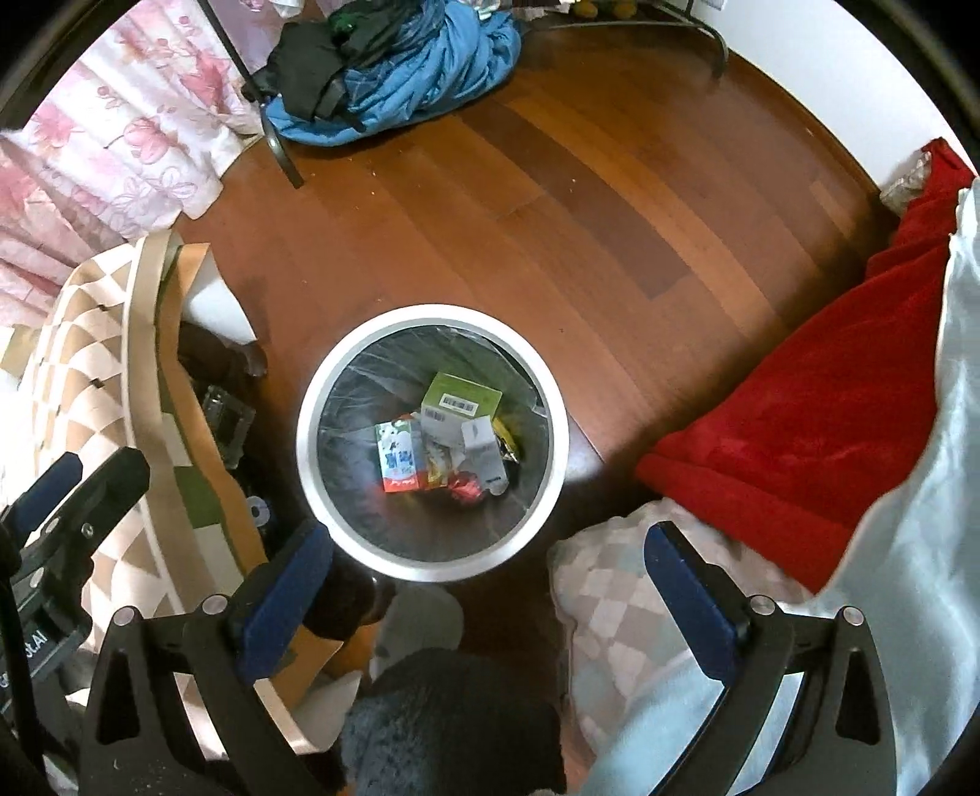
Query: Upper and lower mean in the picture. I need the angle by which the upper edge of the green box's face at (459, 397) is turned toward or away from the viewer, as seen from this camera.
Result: away by 26°
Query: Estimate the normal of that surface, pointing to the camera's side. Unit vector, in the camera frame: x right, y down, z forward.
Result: [0.10, -0.44, -0.89]
